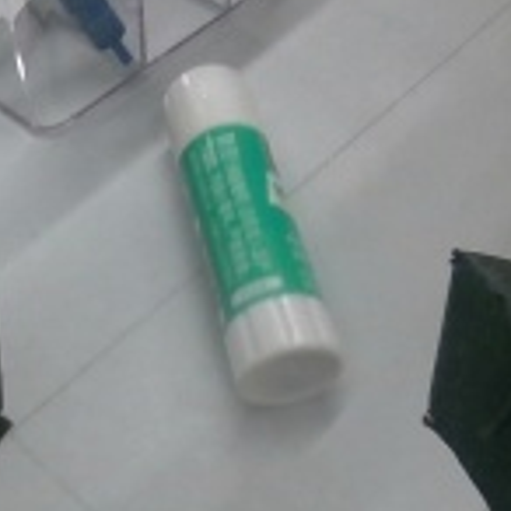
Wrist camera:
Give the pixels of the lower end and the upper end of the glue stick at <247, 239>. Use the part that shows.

<299, 401> and <192, 69>

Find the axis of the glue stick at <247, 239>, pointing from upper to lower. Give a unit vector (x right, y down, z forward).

x=0.25, y=0.75, z=-0.61

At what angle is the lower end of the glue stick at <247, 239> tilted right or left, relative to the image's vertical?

right by 18 degrees

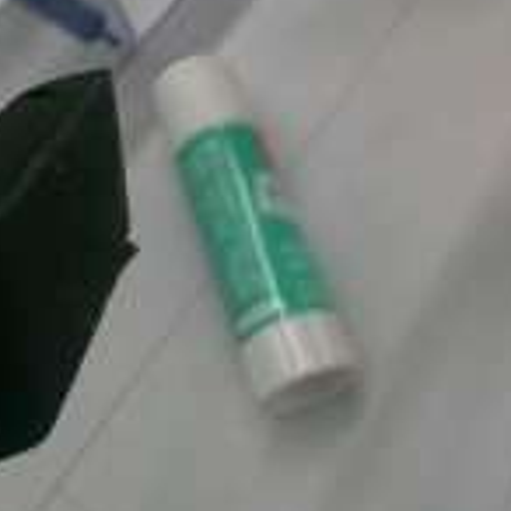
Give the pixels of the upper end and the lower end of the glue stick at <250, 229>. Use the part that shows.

<186, 59> and <315, 401>

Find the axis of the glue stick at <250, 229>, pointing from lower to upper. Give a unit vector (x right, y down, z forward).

x=-0.31, y=-0.84, z=0.44

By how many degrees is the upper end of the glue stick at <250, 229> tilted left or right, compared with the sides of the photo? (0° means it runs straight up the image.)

left by 21 degrees

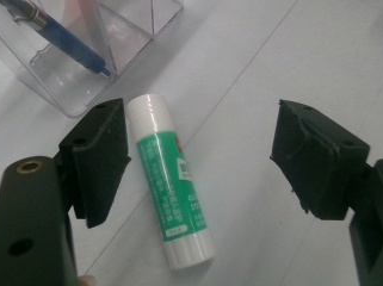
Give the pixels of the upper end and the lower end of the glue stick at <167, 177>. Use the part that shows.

<143, 95> and <194, 265>

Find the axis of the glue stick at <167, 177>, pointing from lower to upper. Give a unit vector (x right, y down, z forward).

x=-0.31, y=-0.91, z=0.27

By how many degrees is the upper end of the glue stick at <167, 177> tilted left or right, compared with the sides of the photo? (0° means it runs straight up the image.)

left by 17 degrees

